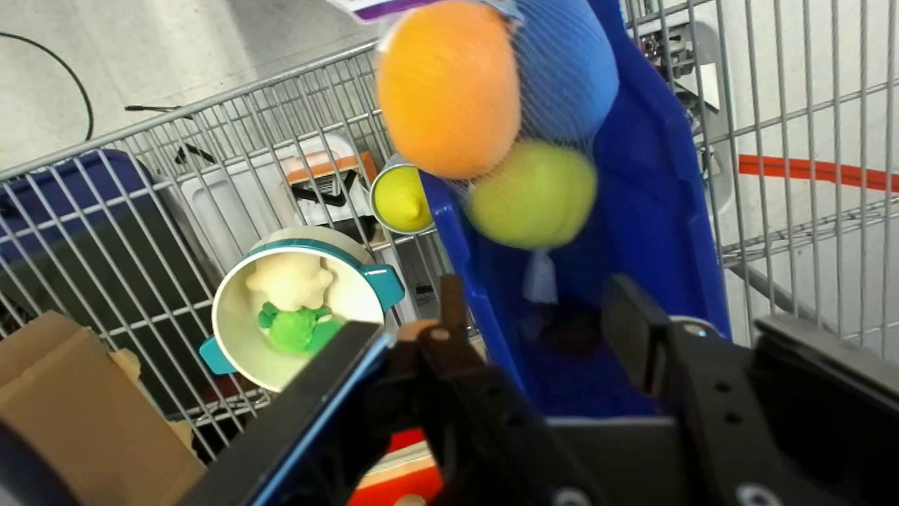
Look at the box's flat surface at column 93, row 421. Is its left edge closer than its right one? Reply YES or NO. YES
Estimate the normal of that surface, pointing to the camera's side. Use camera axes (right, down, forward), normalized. (0.87, -0.27, -0.40)
